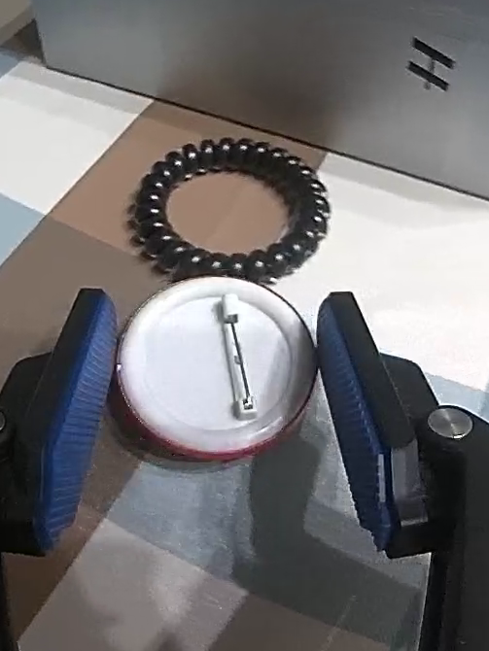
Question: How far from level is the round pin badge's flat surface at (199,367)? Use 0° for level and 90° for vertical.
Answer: 8°

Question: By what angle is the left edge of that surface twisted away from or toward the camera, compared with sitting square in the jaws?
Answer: 2° away from the camera

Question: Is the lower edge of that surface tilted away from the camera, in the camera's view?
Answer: No

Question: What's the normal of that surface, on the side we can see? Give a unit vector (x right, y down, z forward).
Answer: [0.01, -0.39, -0.92]

